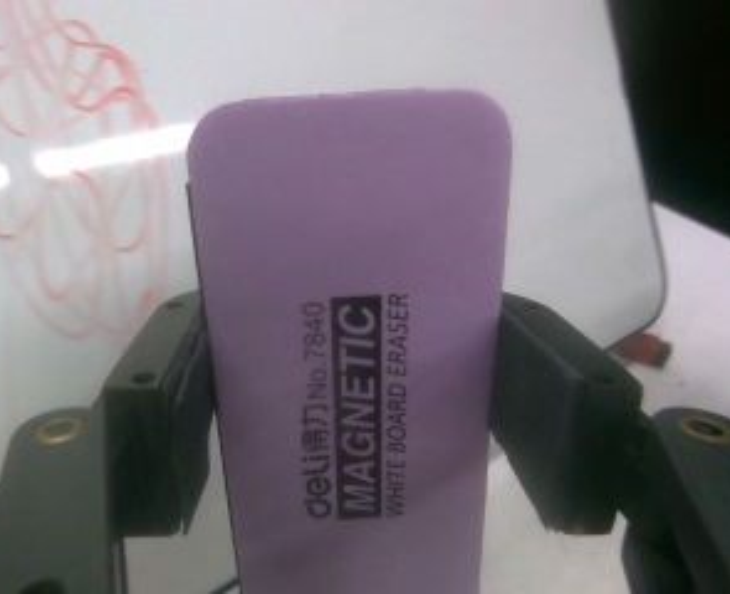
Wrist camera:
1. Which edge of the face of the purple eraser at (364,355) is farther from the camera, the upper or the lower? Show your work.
Normal (right, down, forward): (0.14, 0.23, -0.96)
Result: lower
